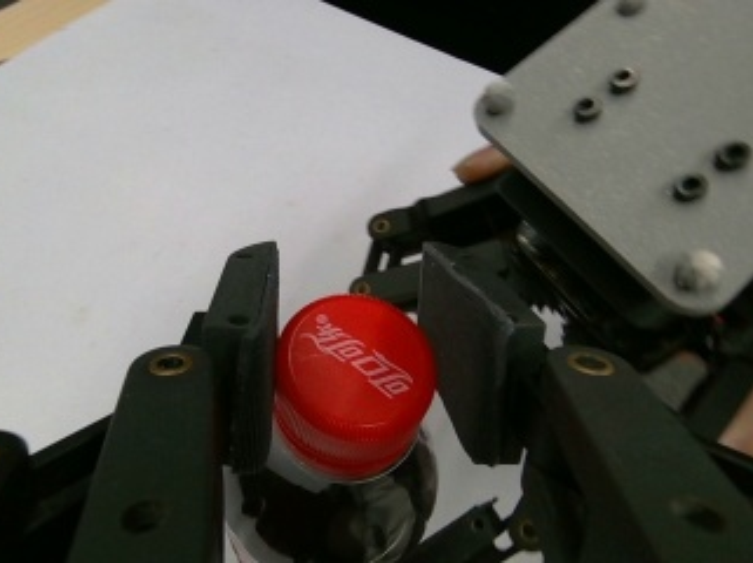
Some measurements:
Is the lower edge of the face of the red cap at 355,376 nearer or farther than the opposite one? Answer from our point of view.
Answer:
Nearer
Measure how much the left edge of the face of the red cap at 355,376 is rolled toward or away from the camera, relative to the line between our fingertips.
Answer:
4 deg toward the camera
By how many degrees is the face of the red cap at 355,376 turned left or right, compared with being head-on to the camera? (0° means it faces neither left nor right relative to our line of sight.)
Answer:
9 deg right
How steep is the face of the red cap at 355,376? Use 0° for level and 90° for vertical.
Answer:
3 deg
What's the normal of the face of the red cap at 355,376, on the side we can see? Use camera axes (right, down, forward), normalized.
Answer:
x=0.17, y=-0.56, z=-0.81
